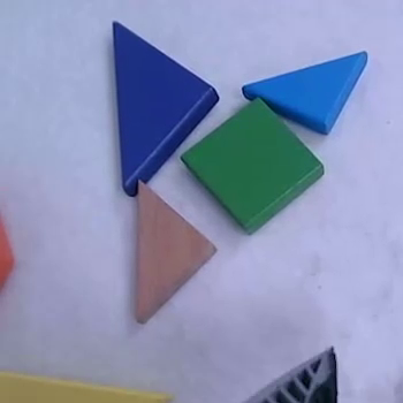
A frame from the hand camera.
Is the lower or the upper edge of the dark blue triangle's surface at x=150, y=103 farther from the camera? Upper.
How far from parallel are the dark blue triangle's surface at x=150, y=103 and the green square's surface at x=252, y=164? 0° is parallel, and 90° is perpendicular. 0 degrees.
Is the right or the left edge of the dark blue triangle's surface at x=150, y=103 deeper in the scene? Left.
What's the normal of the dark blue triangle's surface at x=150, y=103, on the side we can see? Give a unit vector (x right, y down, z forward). [-0.29, -0.36, -0.88]
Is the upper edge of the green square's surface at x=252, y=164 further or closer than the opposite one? Further.
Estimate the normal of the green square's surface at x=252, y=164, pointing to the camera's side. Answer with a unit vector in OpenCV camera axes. [-0.29, -0.36, -0.88]
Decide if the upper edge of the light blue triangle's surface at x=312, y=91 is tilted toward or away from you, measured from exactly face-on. Away.
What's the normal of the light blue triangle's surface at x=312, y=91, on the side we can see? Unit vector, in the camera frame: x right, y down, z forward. [-0.30, -0.39, -0.87]
